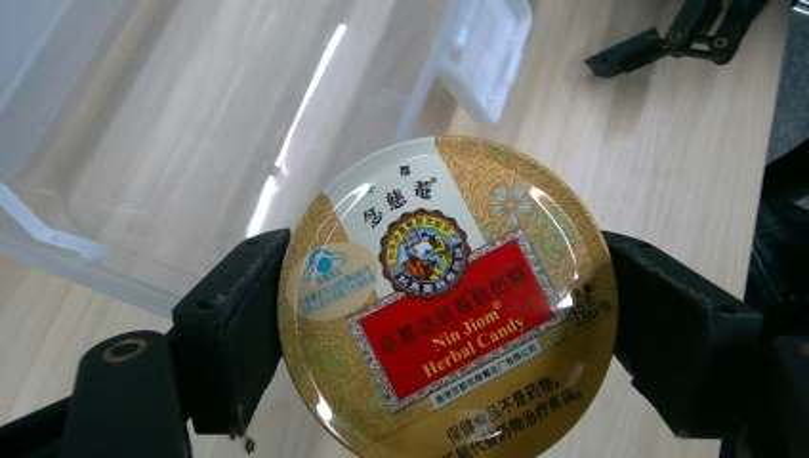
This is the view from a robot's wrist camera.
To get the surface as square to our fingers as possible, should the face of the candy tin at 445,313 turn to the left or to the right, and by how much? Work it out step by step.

Normal (right, down, forward): [0.02, -0.08, -1.00]
Fingers: [0.00, -0.30, 0.95]
Result: turn it 2° left

